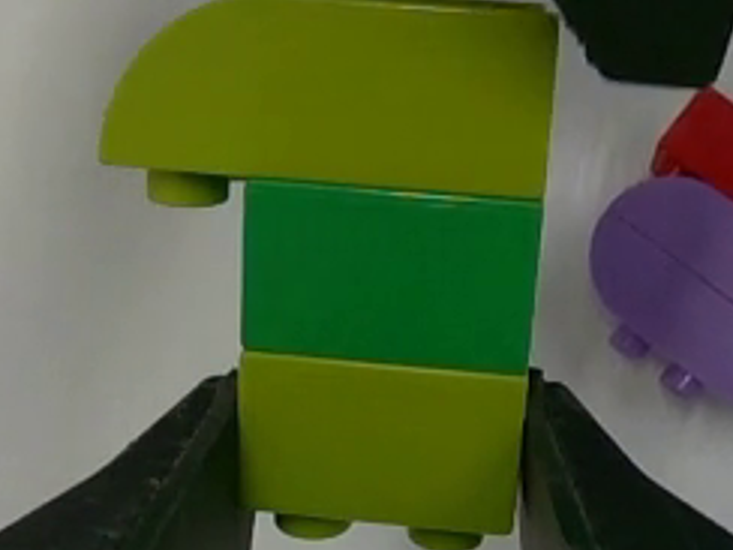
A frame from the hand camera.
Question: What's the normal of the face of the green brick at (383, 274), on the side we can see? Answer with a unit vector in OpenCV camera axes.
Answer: [-0.12, 0.25, -0.96]

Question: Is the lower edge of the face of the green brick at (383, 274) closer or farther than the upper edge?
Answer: farther

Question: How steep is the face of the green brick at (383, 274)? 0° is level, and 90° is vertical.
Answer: 21 degrees

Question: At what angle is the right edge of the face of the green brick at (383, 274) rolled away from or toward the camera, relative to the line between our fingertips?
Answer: 4 degrees toward the camera

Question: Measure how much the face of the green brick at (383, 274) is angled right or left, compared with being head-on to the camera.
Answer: 6 degrees left

